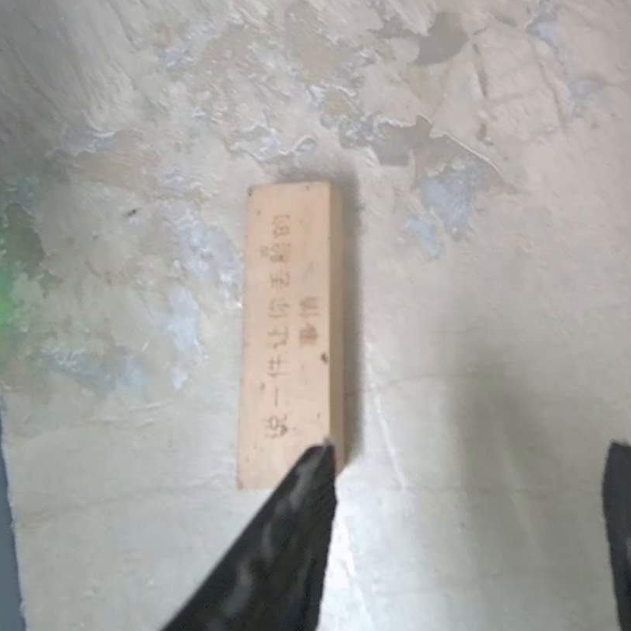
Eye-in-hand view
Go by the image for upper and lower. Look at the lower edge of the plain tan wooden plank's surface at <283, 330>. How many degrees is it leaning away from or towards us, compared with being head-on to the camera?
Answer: 0°.
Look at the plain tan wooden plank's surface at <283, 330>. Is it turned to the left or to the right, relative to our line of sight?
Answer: To the left.
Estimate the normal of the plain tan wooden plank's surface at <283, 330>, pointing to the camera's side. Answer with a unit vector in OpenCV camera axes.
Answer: [-0.32, -0.02, -0.95]
